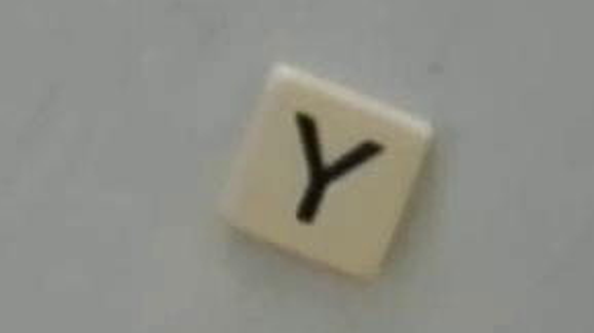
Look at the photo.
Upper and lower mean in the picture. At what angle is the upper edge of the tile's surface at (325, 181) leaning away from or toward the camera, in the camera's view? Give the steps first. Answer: Normal (right, down, forward): (-0.17, 0.19, -0.97)
Result: 12 degrees toward the camera
